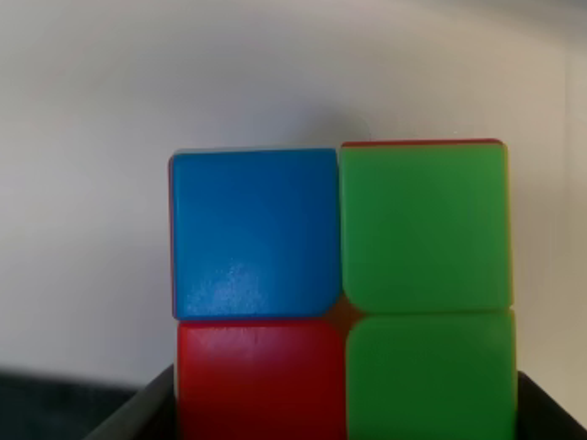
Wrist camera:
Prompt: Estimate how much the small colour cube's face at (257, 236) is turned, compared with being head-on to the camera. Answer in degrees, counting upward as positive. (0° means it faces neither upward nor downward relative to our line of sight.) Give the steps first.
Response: Normal (right, down, forward): (-0.12, -0.05, -0.99)
Result: 1

